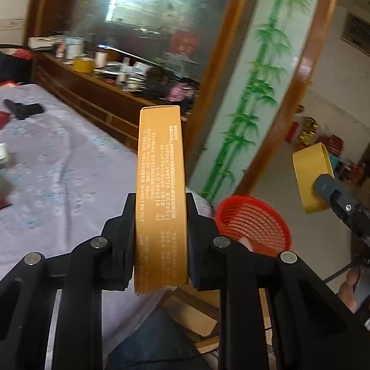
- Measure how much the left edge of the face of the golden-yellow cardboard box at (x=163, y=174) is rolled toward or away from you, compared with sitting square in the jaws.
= 2° away from me.
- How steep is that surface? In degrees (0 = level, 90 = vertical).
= 30°.
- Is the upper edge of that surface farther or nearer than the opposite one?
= Farther.
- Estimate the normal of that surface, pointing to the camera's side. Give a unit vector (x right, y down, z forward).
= [0.07, -0.39, -0.92]
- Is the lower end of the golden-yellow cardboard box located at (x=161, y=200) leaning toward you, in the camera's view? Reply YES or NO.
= YES
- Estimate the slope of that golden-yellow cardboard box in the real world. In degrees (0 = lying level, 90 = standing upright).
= 25°.
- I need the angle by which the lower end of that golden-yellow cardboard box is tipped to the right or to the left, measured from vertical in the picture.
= 1° to the right.
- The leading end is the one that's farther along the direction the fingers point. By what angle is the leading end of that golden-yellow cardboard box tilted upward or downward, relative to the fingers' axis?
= 42° upward.
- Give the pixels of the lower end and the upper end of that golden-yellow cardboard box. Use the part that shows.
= (x=162, y=294) and (x=159, y=105)
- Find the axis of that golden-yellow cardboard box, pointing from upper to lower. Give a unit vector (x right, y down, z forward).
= [0.07, 0.93, -0.36]
